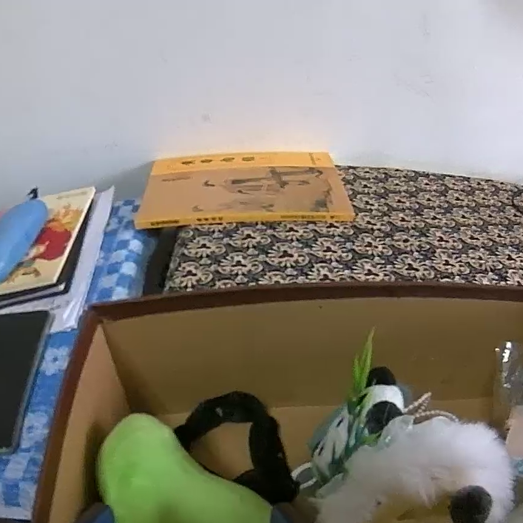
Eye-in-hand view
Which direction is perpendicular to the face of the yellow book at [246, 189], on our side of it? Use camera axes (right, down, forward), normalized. x=-0.02, y=-0.78, z=-0.62
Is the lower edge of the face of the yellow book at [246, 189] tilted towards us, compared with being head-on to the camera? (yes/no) Yes
